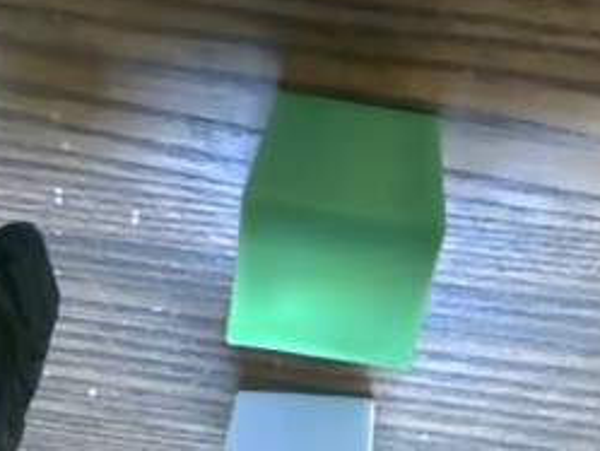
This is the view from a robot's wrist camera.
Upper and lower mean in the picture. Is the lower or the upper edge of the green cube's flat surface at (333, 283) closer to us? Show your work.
Normal (right, down, forward): x=-0.12, y=0.61, z=-0.79
Result: upper
